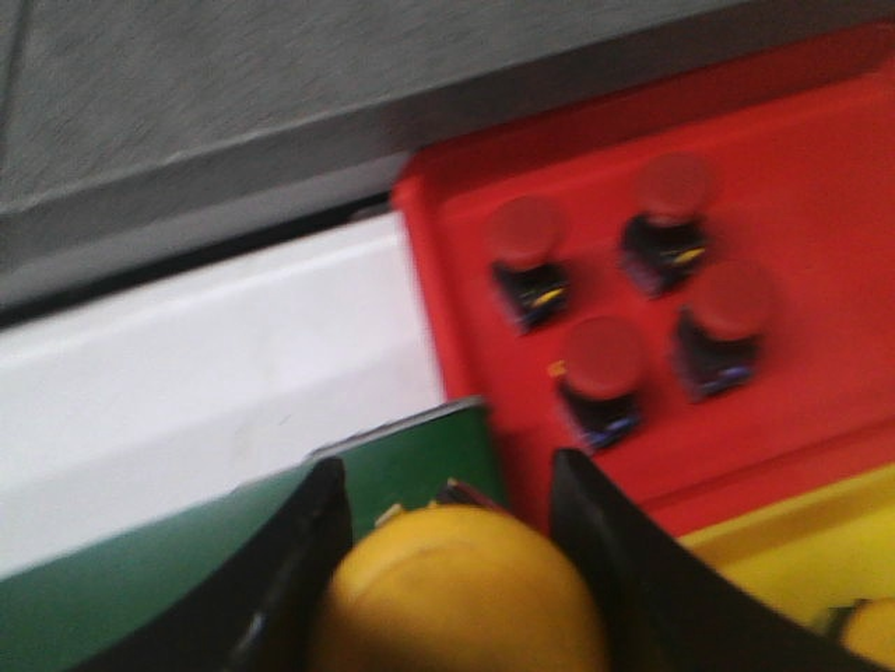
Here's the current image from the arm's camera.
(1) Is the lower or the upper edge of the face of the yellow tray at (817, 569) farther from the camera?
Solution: upper
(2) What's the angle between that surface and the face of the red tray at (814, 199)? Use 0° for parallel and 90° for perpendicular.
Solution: 2°
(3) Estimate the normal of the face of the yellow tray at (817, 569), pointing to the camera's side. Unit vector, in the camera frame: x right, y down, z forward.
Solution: [-0.10, -0.42, -0.90]
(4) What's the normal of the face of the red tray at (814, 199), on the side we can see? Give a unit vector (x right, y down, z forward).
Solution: [-0.13, -0.44, -0.89]
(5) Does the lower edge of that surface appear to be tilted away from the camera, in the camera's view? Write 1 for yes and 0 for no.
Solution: 0
